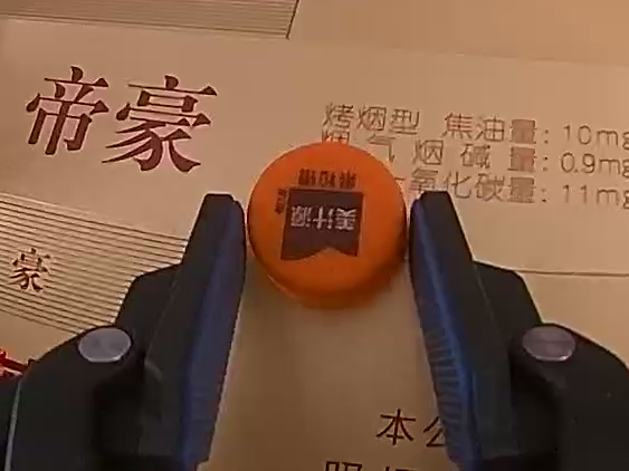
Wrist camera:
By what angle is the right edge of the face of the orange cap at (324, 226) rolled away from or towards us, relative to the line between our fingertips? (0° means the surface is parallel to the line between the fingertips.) 6 deg towards us.
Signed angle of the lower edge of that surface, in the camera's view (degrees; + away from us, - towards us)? -14
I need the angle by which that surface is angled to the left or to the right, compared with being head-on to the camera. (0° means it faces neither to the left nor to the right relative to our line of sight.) 7 deg to the left.
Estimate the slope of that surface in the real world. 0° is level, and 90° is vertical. 6 deg.
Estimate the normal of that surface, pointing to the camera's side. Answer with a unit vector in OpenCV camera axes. [-0.13, -0.23, -0.97]
